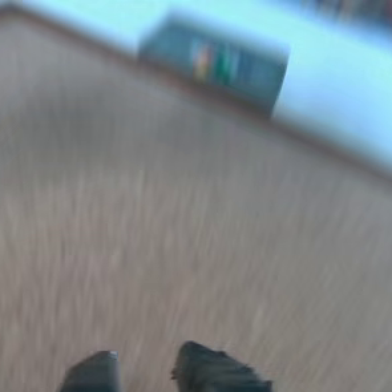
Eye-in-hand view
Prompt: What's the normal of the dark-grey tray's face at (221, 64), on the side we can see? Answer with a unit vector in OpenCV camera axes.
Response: [0.33, -0.77, -0.54]

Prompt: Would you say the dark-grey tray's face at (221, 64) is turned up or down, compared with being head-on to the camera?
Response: Up

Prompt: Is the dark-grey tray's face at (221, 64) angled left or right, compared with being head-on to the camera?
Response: Right

